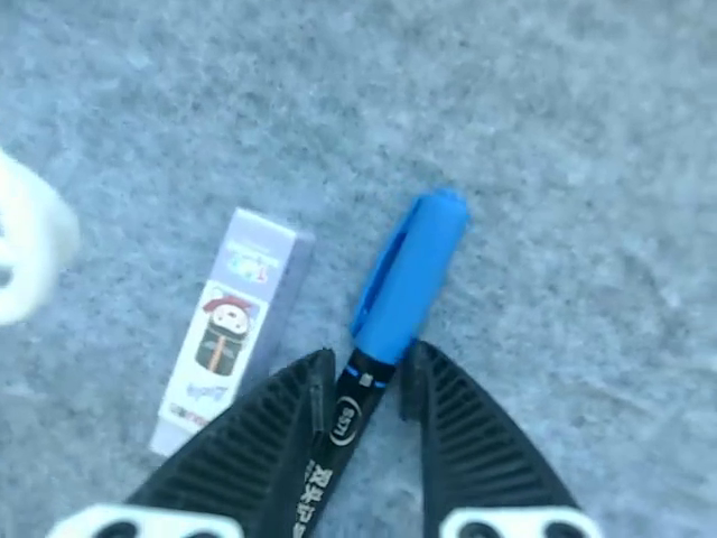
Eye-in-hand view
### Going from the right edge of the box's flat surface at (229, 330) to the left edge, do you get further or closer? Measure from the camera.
Further

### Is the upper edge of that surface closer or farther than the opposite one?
Closer

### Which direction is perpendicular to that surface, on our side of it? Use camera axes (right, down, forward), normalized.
x=-0.20, y=0.07, z=-0.98

